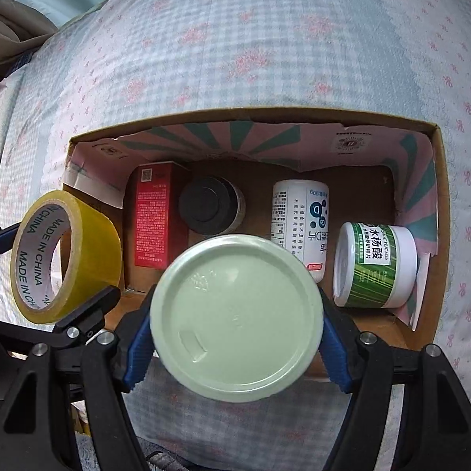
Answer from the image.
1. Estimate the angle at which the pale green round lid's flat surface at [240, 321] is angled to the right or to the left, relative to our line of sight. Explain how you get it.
Normal (right, down, forward): [-0.04, -0.31, -0.95]
Result: left by 1 degree
